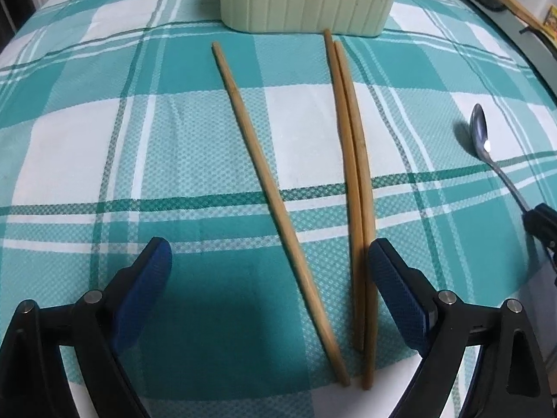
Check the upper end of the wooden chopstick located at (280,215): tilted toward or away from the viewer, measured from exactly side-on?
Away
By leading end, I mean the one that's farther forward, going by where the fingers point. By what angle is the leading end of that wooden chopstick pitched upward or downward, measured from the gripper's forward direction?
46° up
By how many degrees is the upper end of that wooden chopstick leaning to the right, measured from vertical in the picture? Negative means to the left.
-21
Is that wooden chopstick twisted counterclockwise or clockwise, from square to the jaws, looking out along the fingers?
CCW
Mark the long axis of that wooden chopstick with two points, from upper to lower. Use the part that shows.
(214,42) and (346,385)
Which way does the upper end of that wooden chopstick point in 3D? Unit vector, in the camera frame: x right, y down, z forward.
(-0.34, -0.89, 0.31)
